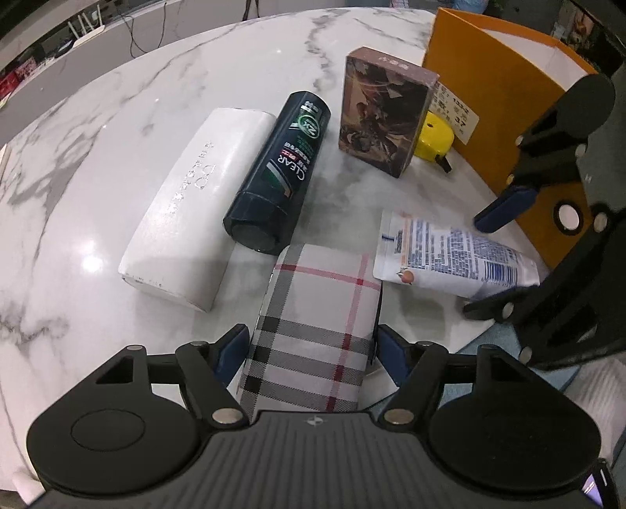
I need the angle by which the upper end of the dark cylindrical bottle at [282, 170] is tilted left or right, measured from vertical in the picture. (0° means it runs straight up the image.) Right by 21 degrees
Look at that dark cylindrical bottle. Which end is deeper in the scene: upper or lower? Upper
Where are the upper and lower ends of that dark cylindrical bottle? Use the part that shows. [313, 93] and [254, 249]
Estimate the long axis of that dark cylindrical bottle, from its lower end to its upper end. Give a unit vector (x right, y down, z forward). [0.21, -0.88, 0.44]
